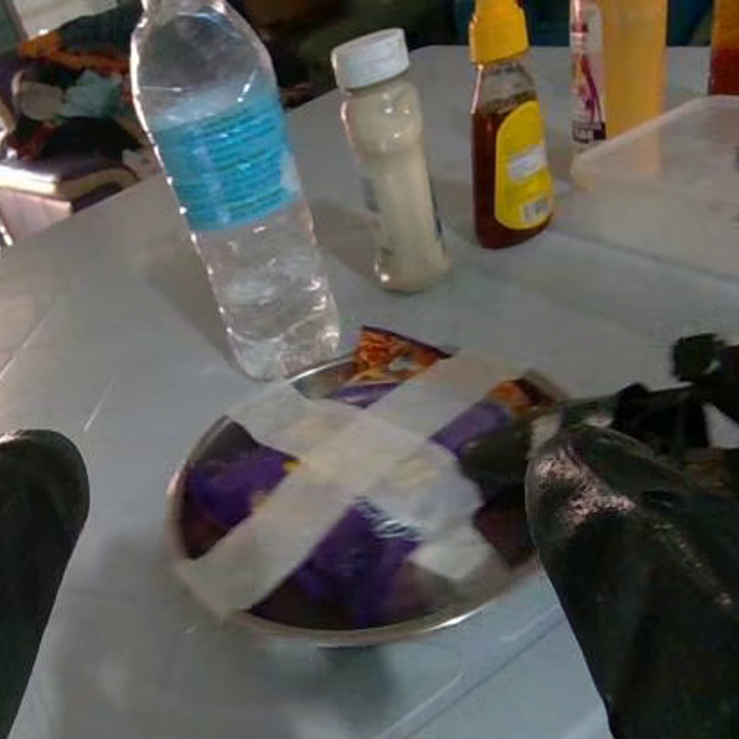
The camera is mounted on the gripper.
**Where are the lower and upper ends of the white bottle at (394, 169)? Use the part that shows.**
(420, 290) and (365, 36)

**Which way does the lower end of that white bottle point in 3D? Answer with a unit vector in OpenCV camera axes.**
x=0.23, y=0.88, z=0.42

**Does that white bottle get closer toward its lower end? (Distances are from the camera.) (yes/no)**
no

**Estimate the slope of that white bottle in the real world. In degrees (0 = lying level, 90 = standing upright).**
82 deg

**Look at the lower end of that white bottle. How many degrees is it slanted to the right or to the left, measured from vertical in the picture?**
right by 12 deg

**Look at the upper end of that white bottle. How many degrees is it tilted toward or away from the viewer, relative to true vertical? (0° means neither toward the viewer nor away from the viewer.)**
away by 8 deg

